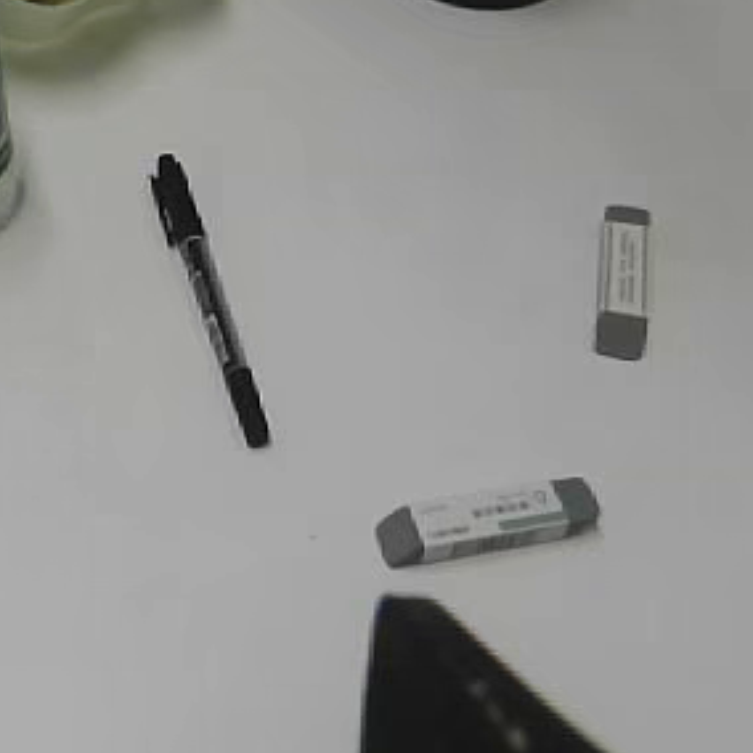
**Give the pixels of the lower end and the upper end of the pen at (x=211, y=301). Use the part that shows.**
(x=264, y=446) and (x=158, y=156)

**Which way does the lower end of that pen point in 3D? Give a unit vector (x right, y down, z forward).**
(0.33, 0.75, -0.58)

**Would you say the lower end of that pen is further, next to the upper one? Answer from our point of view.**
nope

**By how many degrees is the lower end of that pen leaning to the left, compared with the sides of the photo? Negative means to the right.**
-20

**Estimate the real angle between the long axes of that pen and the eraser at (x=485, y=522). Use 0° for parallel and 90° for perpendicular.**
87°

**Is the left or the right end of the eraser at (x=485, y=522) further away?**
right

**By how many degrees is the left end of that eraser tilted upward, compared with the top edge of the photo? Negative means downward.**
-9

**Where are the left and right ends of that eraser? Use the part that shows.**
(x=378, y=539) and (x=597, y=505)

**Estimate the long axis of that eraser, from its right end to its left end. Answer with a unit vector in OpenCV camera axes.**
(-0.95, 0.15, -0.27)

